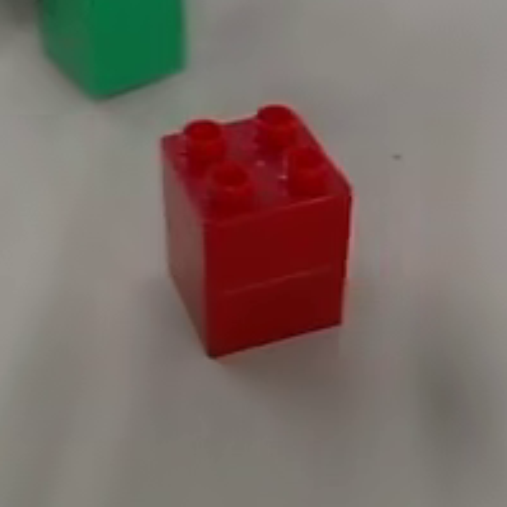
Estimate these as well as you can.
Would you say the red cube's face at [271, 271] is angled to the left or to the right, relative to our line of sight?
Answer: to the right
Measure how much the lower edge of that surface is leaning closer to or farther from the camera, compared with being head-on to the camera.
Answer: 42 degrees farther from the camera
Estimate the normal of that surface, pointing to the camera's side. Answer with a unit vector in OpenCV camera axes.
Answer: [0.32, 0.62, -0.72]
